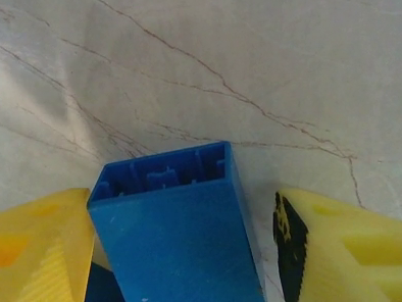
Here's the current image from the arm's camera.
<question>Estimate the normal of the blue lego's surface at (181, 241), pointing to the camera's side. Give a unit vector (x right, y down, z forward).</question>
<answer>[-0.02, 0.51, -0.86]</answer>
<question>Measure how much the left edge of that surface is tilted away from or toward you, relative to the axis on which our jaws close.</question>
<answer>away by 4 degrees</answer>
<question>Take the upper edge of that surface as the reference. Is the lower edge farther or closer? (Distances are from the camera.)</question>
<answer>farther</answer>
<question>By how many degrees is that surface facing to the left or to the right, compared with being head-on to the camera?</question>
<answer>left by 5 degrees</answer>
